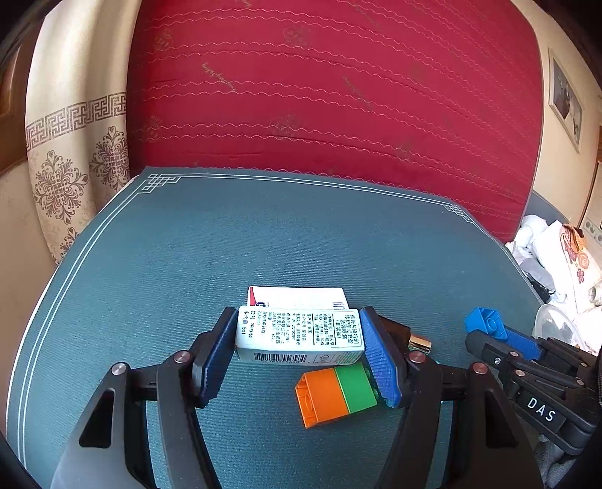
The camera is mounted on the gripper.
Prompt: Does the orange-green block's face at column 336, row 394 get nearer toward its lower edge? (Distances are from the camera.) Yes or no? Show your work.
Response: Normal (right, down, forward): (0.18, -0.77, -0.61)
Result: Yes

